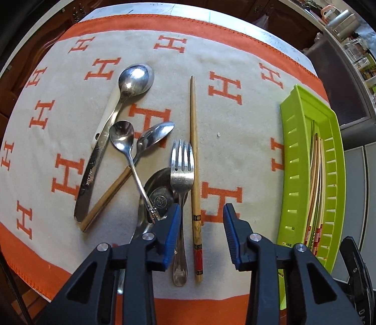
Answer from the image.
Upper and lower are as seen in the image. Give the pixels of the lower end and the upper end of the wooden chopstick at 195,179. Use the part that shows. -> 199,282 and 192,75
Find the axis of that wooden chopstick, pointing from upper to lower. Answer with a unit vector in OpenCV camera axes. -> (0.02, 0.98, -0.21)
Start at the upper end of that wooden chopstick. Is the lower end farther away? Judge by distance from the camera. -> no
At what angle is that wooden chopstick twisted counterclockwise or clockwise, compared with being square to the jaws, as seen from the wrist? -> 3° counterclockwise
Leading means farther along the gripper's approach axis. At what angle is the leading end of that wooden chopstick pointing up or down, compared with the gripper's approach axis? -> 65° up
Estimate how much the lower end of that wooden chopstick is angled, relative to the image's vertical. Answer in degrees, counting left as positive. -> -2
